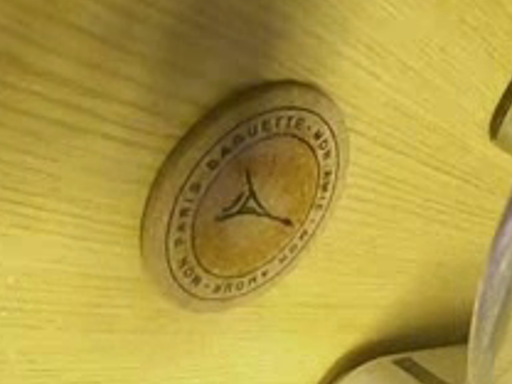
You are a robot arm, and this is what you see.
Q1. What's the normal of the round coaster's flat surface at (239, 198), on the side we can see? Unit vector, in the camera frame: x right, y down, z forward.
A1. x=0.66, y=0.31, z=-0.69

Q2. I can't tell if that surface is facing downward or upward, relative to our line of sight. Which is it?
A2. down

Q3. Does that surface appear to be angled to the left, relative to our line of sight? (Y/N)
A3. N

